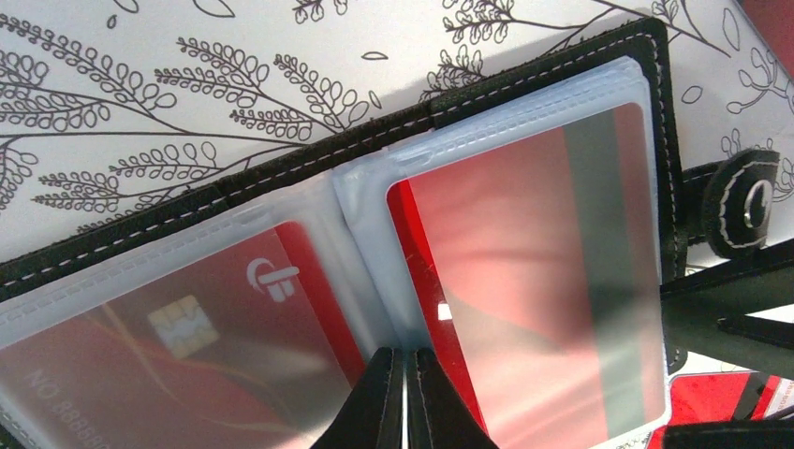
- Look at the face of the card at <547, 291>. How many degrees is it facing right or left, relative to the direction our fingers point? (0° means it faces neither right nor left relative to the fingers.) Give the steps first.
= Normal (right, down, forward): x=0.25, y=0.27, z=-0.93
Fingers: x=0.02, y=-0.42, z=0.91
Result: 16 deg right
